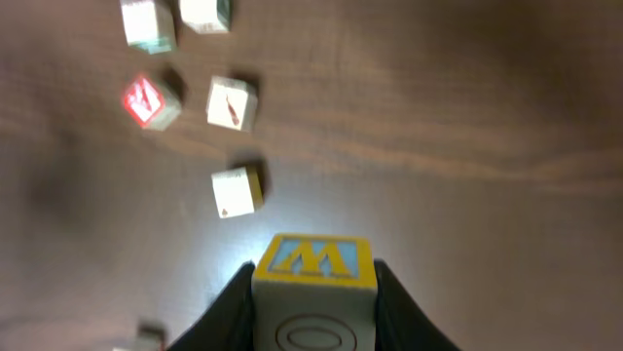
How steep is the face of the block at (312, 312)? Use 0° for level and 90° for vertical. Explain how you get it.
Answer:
Normal (right, down, forward): (-0.03, 0.30, -0.95)
Up: (-0.12, 0.08, -0.99)
Result: 13 degrees
